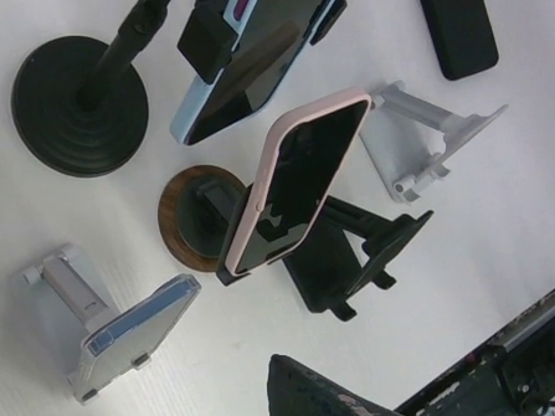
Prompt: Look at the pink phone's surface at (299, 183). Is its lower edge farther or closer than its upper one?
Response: Farther

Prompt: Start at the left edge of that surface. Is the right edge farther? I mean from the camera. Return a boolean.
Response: True

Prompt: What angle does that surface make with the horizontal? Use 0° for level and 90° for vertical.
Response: 55 degrees

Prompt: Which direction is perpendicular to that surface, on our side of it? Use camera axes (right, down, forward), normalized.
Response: x=0.64, y=0.65, z=-0.41

